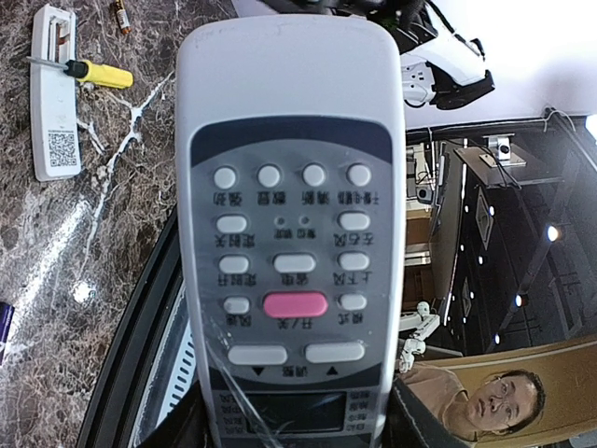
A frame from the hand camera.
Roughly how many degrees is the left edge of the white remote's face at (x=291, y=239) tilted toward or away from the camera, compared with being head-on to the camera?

1° toward the camera

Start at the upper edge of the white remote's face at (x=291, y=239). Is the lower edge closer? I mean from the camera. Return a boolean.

false

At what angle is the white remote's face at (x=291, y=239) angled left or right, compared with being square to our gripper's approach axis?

2° right

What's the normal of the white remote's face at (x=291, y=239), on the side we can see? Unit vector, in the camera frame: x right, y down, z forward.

x=0.04, y=0.11, z=-0.99

